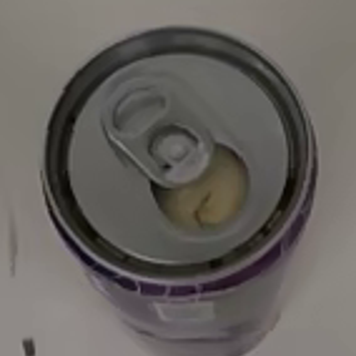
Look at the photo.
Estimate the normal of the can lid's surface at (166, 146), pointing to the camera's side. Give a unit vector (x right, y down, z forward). x=-0.02, y=-0.16, z=-0.99
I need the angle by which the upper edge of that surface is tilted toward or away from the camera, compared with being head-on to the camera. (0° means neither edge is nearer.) Away from the camera by 11 deg
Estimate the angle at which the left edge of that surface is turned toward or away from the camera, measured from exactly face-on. Away from the camera by 2 deg
